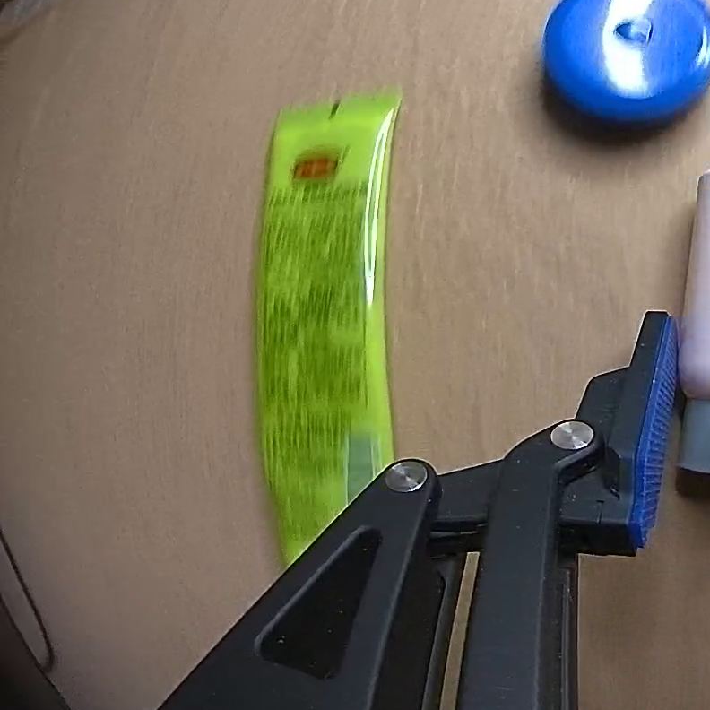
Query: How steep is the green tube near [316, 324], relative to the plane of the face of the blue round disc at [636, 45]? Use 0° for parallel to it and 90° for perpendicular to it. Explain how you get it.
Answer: Ends: upper [338, 81]; lower [346, 566]
Axis, lower to upper (right, down, forward): (-0.01, -0.99, 0.17)
Other normal: (-0.44, -0.03, -0.90)
Result: 7 degrees
